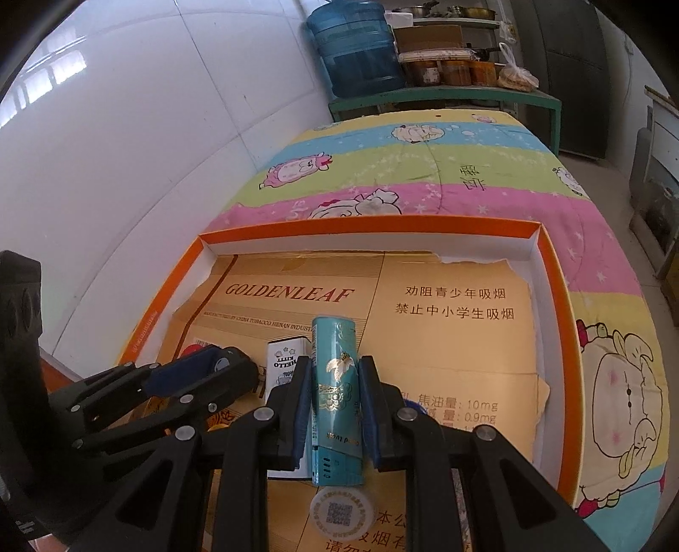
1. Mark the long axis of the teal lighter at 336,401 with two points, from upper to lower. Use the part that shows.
334,316 and 338,485
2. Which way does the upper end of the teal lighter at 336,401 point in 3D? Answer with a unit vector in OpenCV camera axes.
[-0.03, -0.83, 0.56]
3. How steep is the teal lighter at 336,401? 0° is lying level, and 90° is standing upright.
10°.
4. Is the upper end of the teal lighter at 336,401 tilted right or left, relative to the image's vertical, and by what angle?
Left by 1°.
